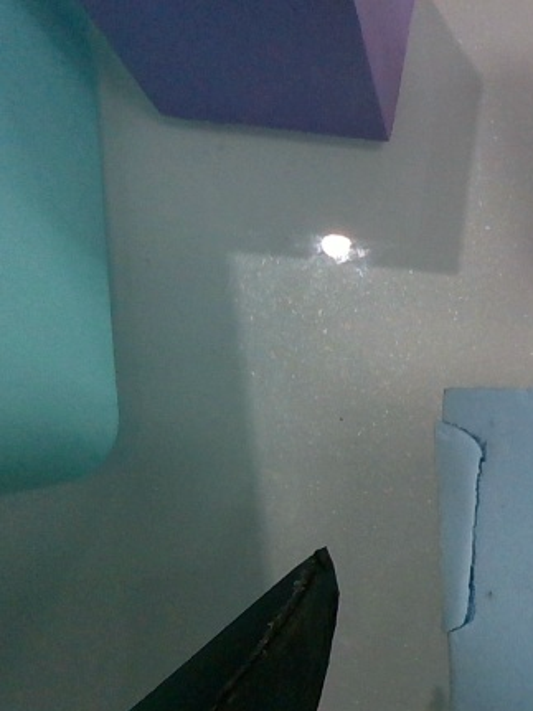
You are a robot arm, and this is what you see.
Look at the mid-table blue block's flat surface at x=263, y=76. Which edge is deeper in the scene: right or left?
the left edge
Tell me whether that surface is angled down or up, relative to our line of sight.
down
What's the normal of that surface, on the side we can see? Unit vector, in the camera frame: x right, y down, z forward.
x=-0.15, y=0.96, z=-0.22
